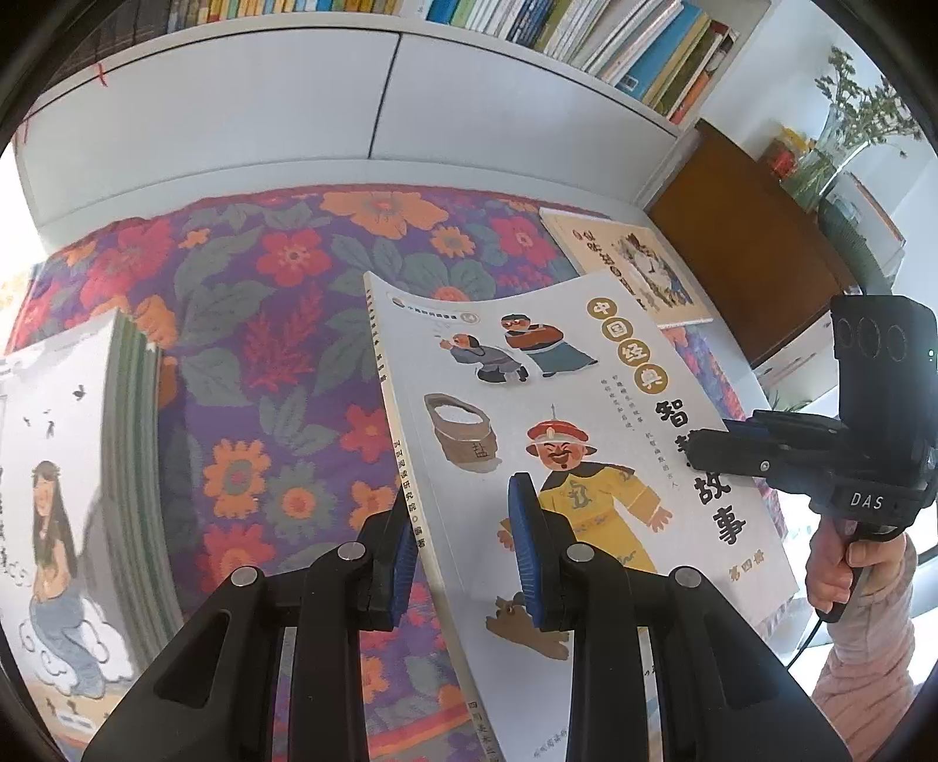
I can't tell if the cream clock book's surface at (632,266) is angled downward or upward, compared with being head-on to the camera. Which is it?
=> up
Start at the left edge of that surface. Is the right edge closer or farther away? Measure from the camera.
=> farther away
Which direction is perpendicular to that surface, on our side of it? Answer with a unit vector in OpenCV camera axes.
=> [0.32, -0.47, -0.82]
